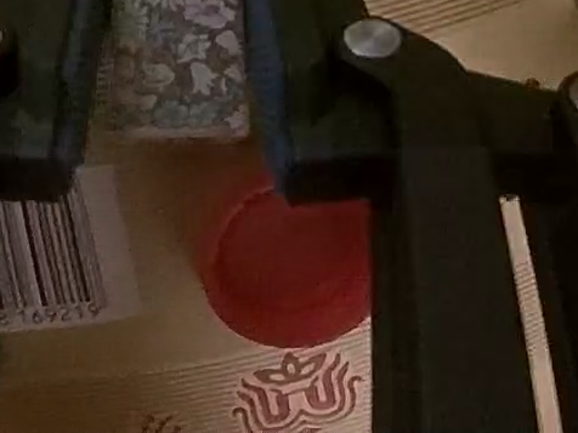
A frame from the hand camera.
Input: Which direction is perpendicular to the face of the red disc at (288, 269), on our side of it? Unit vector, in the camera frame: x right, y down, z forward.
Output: [0.25, 0.25, -0.93]
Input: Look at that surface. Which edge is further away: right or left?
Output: the right edge
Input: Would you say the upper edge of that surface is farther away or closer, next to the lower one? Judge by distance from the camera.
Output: closer
